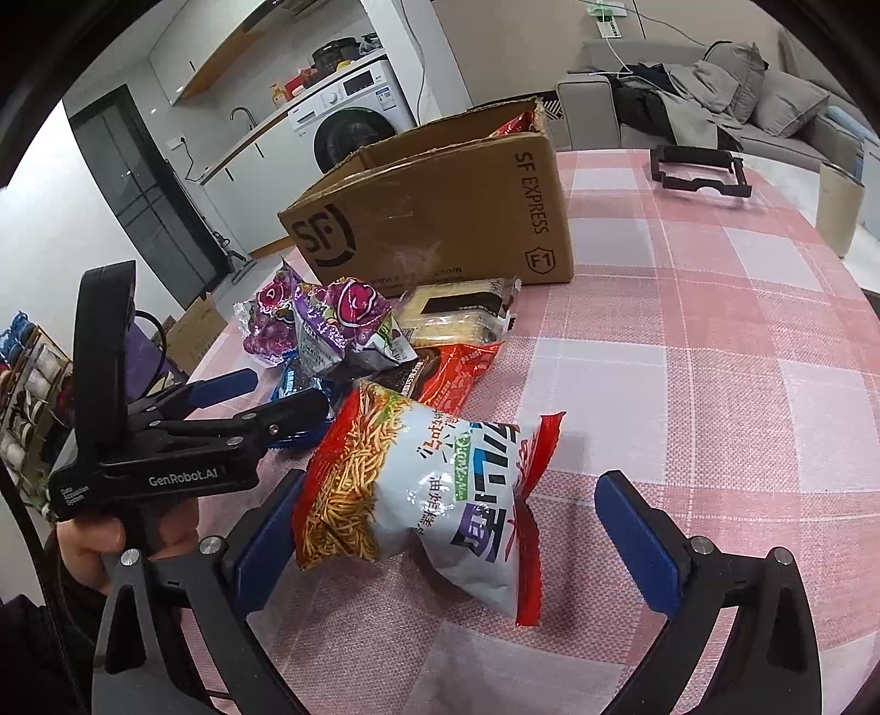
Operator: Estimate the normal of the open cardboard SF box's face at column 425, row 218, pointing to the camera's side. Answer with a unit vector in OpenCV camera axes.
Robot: (-0.28, 0.76, -0.58)
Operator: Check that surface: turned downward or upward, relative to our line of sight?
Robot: downward
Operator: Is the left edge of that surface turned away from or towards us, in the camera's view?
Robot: away from us
